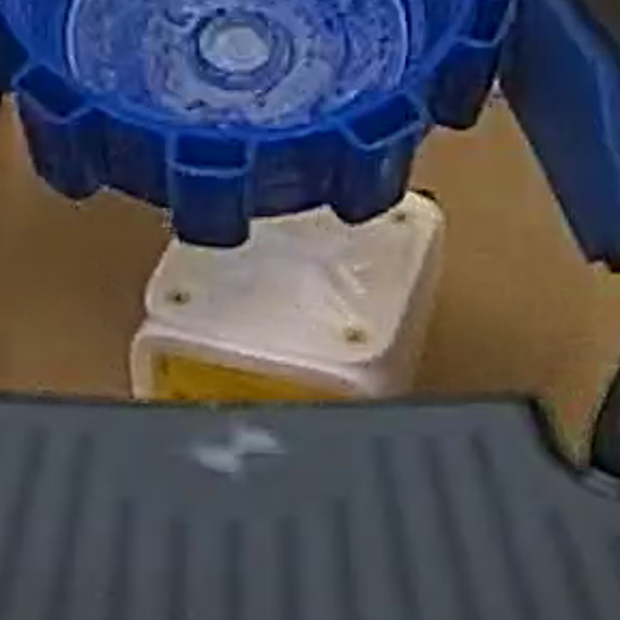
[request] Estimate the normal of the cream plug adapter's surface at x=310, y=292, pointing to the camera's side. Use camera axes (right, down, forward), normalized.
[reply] [0.00, -0.62, -0.79]
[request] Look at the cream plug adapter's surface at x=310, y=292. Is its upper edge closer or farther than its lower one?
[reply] farther
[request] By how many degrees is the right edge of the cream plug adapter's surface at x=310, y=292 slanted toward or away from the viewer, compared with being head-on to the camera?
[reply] 0°
